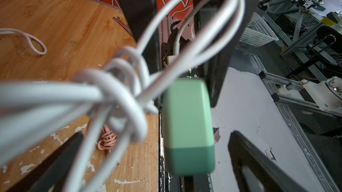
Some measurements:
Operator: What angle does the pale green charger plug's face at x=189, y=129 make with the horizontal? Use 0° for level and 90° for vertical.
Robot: 37°
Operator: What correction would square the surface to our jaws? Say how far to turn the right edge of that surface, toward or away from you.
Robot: turn it 3° away from me
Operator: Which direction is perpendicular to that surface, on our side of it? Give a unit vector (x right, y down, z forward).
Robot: x=0.05, y=-0.01, z=-1.00
